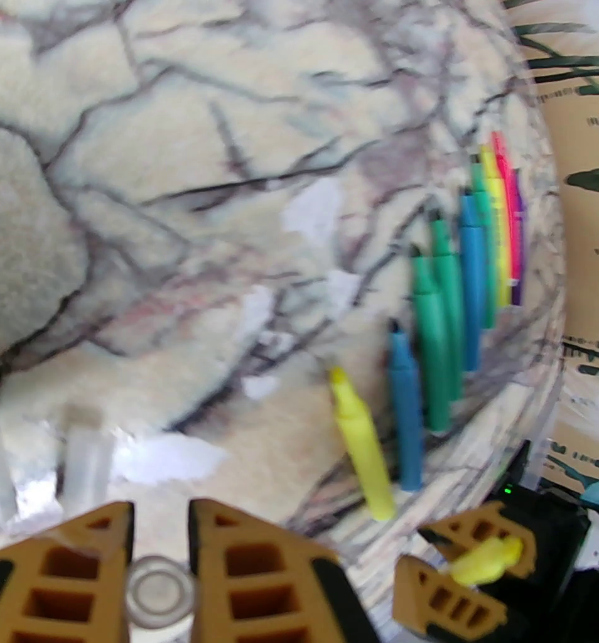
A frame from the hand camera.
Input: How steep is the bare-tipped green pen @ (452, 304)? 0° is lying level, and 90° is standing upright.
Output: 3 deg.
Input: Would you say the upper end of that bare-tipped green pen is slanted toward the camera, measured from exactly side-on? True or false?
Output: True.
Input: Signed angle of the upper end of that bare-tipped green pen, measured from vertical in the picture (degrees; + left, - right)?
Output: 7
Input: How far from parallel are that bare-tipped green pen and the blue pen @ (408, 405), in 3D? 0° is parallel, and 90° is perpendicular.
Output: 5 deg.
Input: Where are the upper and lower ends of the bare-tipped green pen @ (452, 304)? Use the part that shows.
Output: (435, 210) and (458, 400)
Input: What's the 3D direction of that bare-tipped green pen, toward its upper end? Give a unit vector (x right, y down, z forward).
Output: [-0.24, -0.93, -0.29]
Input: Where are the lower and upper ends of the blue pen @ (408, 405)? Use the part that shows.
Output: (412, 491) and (395, 318)
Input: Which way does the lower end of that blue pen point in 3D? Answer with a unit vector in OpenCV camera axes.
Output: [0.27, 0.89, 0.36]
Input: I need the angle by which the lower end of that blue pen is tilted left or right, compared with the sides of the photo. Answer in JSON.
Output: {"direction": "right", "degrees": 5}
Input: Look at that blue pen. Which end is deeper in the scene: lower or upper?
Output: The lower end.
